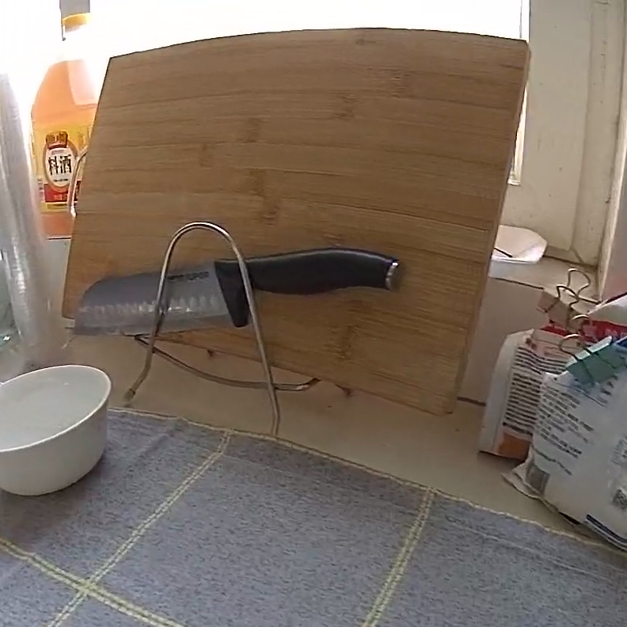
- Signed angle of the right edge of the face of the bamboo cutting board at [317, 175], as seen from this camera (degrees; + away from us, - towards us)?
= -28
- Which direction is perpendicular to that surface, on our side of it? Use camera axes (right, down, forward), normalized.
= (-0.47, -0.05, -0.88)
